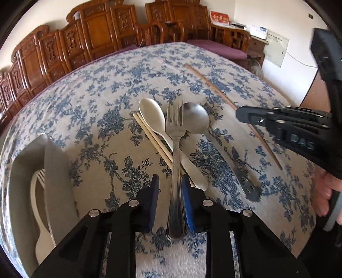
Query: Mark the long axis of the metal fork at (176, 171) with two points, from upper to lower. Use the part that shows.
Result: (175, 100) and (176, 240)
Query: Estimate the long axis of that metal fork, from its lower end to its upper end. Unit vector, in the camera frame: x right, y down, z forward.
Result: [0.01, -0.79, 0.61]
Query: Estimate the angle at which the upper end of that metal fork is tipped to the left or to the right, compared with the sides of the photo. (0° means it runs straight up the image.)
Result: 0 degrees
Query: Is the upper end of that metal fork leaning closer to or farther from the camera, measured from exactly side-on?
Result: farther
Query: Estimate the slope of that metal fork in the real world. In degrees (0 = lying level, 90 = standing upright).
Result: 1 degree
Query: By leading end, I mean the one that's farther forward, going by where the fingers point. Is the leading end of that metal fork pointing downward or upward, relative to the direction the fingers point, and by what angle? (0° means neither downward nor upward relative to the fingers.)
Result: up by 40 degrees
